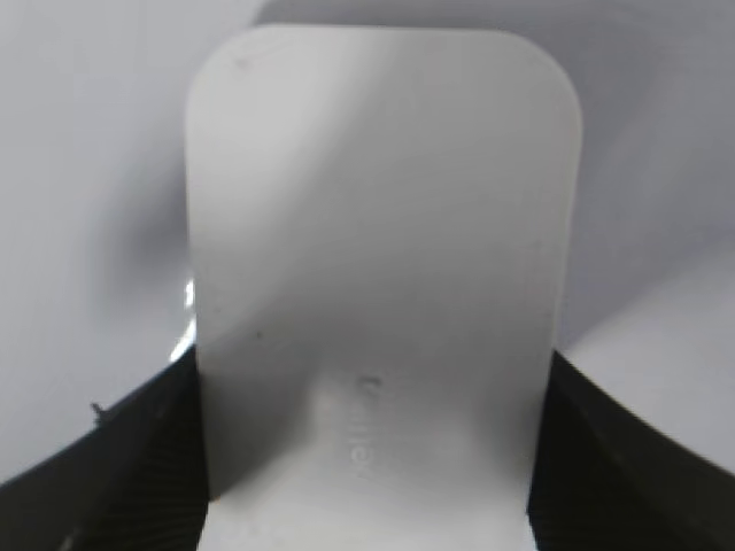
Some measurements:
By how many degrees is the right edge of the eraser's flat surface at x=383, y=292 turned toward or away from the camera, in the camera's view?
1 deg toward.
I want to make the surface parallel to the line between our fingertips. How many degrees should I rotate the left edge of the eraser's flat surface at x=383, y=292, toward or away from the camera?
Turn it 4 deg toward the camera.
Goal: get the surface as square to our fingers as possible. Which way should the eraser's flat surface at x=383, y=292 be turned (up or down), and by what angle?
Turn it 10 deg down.
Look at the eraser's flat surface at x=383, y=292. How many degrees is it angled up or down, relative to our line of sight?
18 deg down.
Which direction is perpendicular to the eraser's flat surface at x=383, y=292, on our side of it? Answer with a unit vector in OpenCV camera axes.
(-0.04, 0.28, -0.96)
